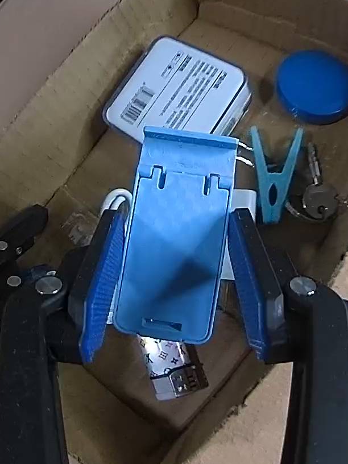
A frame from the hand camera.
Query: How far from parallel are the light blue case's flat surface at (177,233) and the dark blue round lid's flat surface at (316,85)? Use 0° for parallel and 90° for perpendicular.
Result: 14°
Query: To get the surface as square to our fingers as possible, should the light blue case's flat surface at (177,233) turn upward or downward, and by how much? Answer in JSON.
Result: {"turn": "down", "degrees": 32}
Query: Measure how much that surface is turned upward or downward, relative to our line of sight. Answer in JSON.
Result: {"direction": "none", "degrees": 0}
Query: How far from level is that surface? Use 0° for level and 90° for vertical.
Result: 14°
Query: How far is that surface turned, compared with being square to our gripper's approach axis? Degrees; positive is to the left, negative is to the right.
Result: 4
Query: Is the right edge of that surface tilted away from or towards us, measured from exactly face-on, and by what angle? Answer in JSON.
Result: {"direction": "towards", "degrees": 3}
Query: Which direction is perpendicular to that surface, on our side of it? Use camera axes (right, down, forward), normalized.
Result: [-0.06, 0.00, -1.00]
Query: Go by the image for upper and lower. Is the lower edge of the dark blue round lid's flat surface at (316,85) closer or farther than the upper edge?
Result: Closer
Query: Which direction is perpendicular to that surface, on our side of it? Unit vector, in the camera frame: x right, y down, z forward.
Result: [-0.20, -0.19, -0.96]
